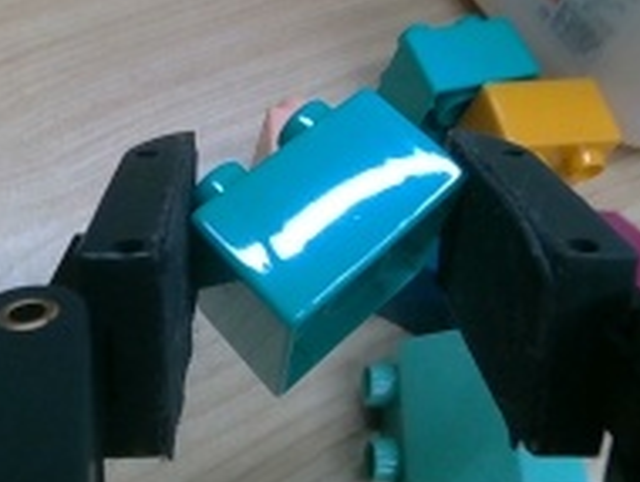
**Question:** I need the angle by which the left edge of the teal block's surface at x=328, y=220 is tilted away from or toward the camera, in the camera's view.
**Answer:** Toward the camera by 7°.

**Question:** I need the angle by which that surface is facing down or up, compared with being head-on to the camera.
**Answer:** Up by 24°.

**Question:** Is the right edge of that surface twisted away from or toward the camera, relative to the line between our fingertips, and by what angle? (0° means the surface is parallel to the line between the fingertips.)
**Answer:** Away from the camera by 1°.

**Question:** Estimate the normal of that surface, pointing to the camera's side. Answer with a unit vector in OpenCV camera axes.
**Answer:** (0.11, -0.38, -0.92)

